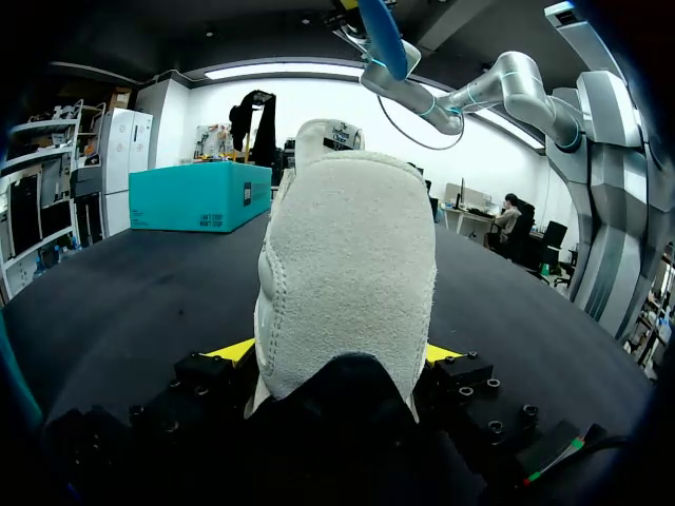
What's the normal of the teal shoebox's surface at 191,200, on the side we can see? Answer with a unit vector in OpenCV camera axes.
[0.07, 0.34, -0.94]
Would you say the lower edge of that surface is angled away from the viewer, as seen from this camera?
Yes
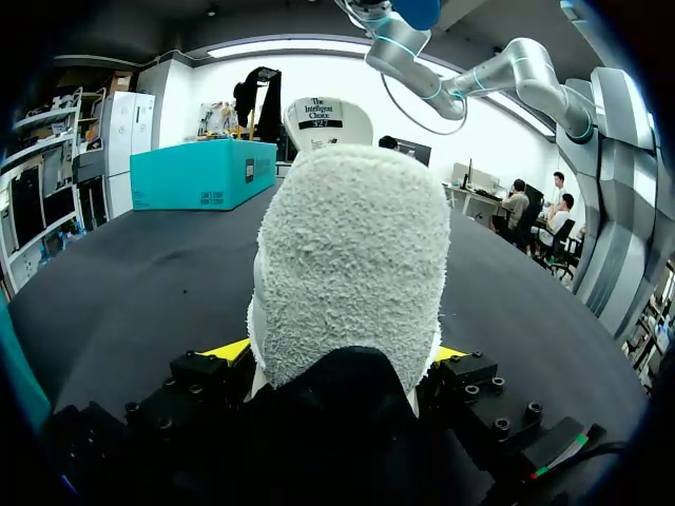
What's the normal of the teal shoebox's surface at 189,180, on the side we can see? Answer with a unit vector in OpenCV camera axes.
[0.02, 0.44, -0.90]
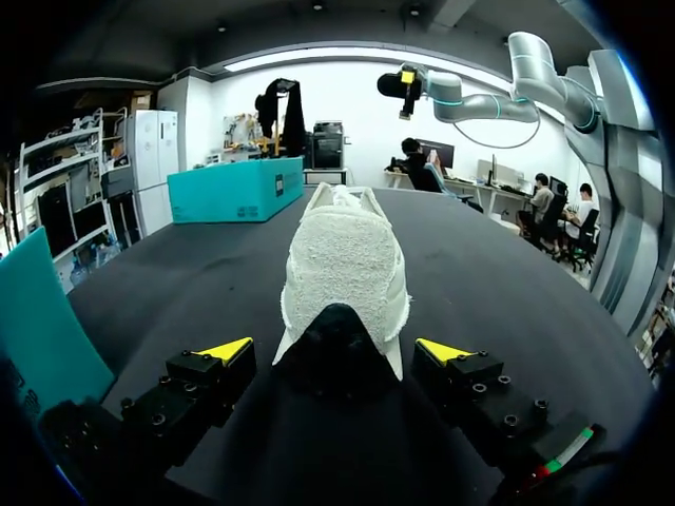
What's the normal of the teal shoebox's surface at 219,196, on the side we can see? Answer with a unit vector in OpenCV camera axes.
[-0.09, 0.42, -0.90]
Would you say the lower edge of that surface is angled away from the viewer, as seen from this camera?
Yes
